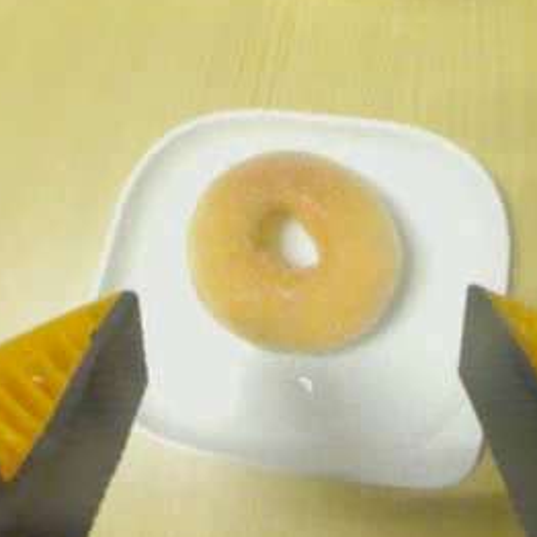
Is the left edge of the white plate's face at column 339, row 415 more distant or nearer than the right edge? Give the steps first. Normal (right, down, forward): x=-0.27, y=-0.10, z=-0.96
Result: More distant.
